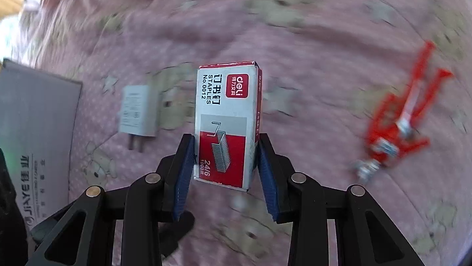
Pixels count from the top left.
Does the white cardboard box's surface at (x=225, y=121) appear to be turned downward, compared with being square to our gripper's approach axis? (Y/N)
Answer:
N
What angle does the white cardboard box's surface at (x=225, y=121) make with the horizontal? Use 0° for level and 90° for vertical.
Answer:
9°
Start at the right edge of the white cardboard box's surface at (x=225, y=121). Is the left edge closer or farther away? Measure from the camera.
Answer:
farther away
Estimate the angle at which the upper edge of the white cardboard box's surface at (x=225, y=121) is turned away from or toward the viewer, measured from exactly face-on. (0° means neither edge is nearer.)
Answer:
3° toward the viewer
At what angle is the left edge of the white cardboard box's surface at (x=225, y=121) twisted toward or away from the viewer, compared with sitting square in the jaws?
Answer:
27° away from the viewer
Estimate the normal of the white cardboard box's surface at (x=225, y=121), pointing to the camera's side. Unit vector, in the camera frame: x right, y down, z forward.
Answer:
(-0.39, 0.10, -0.91)
